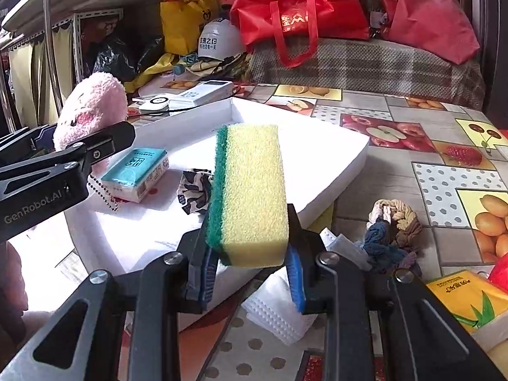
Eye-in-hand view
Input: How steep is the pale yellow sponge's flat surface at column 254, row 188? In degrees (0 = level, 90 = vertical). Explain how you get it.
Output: Normal (right, down, forward): x=-0.01, y=-0.49, z=-0.87
Up: x=-0.02, y=-0.78, z=-0.62
Result: 22 degrees
